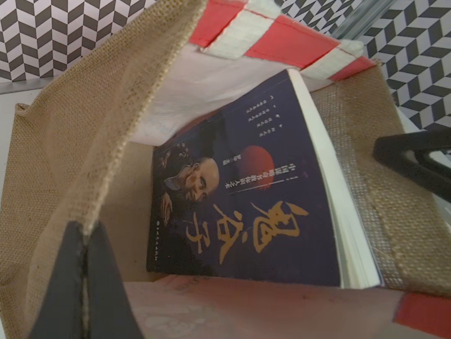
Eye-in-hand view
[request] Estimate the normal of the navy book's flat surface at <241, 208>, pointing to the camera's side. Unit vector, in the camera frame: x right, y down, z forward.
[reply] [-0.72, -0.19, -0.66]
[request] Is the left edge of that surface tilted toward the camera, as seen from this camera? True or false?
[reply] False
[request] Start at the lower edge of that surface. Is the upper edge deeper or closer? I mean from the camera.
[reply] Deeper
